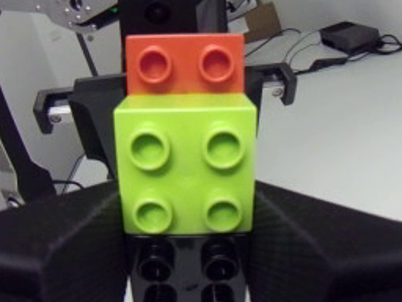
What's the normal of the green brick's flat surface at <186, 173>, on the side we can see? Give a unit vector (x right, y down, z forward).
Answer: x=0.03, y=0.27, z=-0.96
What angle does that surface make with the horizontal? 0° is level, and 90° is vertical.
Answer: 80 degrees
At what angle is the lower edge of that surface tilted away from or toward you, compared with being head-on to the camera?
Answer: 19 degrees away
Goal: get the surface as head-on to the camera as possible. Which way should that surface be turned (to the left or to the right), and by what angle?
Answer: 0 degrees
